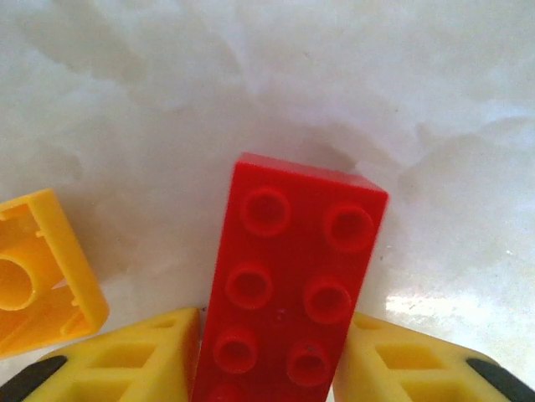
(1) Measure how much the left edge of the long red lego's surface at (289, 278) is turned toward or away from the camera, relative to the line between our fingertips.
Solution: 3° away
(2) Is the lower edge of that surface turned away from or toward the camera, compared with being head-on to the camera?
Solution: Away
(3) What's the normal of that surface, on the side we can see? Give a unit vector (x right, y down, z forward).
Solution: [-0.05, 0.23, -0.97]
